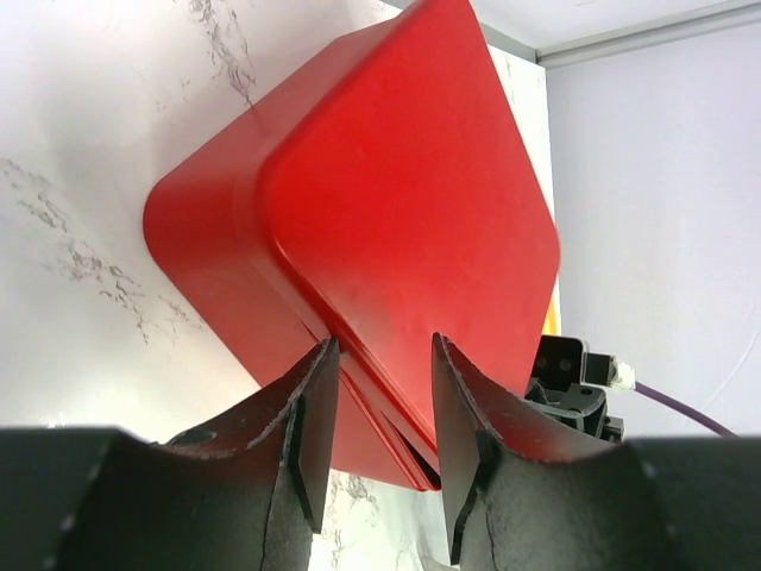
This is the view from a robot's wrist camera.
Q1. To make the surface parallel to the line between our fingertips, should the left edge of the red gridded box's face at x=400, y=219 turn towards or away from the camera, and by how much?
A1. Turn it away from the camera by 54°.

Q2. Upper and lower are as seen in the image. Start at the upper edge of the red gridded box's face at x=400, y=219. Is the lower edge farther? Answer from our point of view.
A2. No.

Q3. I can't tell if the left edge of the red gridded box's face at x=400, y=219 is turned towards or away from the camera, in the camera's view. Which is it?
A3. Towards.

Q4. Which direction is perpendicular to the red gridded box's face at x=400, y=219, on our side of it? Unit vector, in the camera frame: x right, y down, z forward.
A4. (0.79, -0.07, -0.60)

